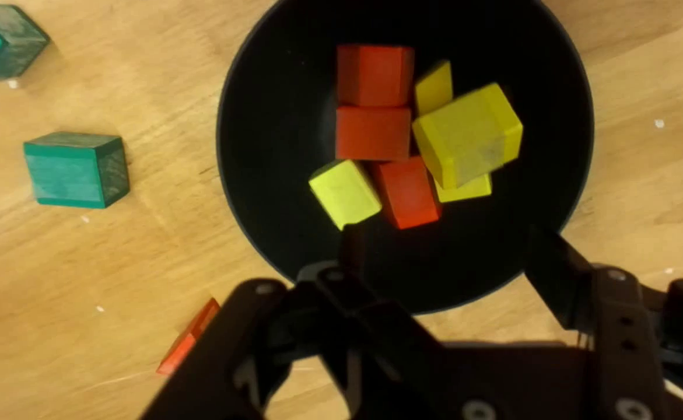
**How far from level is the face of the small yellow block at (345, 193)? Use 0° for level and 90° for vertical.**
3 deg.

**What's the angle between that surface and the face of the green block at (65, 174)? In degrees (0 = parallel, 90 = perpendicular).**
3 deg.

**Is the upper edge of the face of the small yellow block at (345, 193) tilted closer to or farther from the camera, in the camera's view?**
Closer.

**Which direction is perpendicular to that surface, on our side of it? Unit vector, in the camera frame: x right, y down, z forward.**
[-0.04, 0.38, -0.93]

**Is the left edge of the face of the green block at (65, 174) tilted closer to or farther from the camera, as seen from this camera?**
Farther.

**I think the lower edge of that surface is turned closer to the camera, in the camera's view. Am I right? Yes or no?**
No.

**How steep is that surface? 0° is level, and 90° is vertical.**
1 deg.

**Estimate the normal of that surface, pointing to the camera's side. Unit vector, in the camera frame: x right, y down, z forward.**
[-0.08, 0.40, -0.91]

